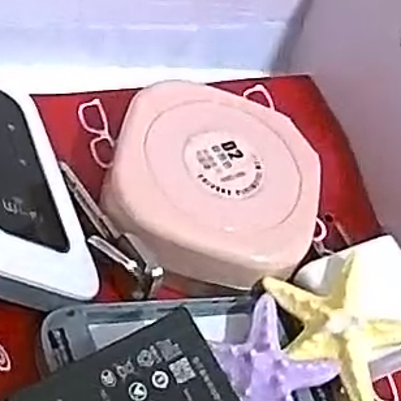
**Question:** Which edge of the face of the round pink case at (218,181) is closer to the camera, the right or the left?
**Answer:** left

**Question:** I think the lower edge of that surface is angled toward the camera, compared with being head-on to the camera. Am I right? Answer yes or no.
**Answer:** yes

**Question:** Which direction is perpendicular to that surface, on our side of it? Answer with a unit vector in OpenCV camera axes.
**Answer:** (0.32, -0.57, -0.76)

